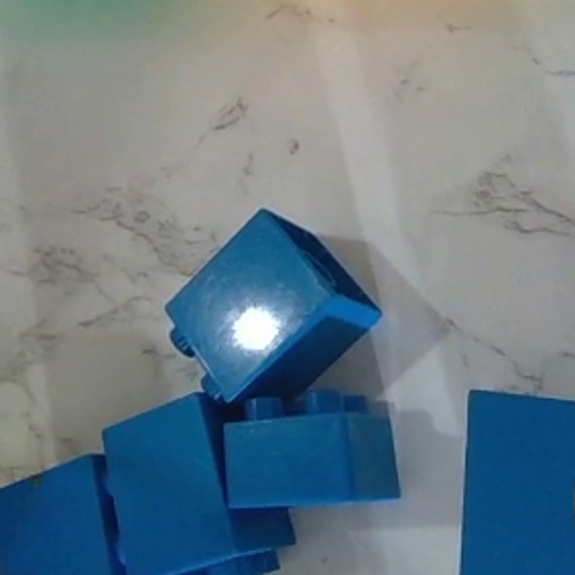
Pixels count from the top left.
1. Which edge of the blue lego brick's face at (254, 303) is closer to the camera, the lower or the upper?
lower
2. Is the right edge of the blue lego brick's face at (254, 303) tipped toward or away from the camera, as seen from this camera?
toward
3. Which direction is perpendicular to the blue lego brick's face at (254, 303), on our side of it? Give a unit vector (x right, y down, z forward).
x=-0.43, y=-0.16, z=-0.89
